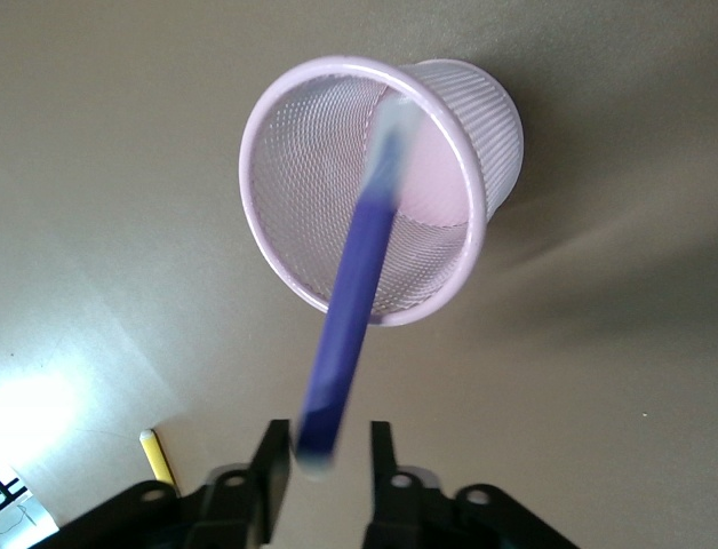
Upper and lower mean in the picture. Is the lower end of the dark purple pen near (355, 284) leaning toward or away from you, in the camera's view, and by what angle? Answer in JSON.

{"direction": "toward", "degrees": 13}

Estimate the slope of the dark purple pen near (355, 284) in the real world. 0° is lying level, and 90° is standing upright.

42°

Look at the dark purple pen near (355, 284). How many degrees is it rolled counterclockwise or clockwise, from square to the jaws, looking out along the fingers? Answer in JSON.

{"direction": "CW", "degrees": 16}

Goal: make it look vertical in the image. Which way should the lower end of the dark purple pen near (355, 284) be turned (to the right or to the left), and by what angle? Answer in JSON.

{"turn": "right", "degrees": 15}

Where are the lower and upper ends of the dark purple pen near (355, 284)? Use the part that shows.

(306, 471) and (403, 99)

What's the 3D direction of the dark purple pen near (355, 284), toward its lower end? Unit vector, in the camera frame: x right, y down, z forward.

[-0.25, 0.94, -0.22]

